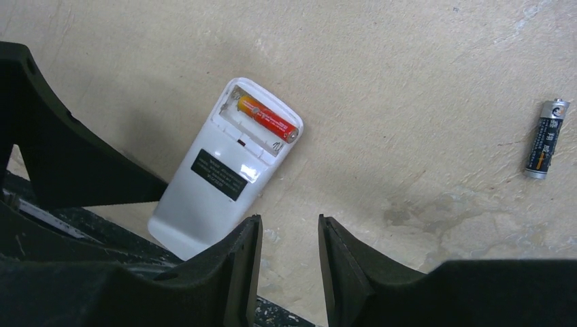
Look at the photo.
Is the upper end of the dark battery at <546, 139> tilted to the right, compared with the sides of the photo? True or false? True.
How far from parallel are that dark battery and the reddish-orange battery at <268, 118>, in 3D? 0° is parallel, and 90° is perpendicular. 63 degrees.
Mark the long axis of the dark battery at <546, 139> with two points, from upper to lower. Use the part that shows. <559, 99> and <533, 177>
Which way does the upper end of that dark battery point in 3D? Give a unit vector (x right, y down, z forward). (0.10, -0.97, -0.24)
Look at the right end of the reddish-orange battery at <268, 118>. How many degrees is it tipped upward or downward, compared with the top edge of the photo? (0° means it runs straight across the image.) 35 degrees down.
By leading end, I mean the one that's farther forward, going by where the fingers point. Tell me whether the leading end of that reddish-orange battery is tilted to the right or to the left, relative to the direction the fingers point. Left.
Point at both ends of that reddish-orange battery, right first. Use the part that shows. <296, 138> and <239, 99>
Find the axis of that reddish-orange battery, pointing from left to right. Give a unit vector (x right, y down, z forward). (0.82, 0.57, 0.00)
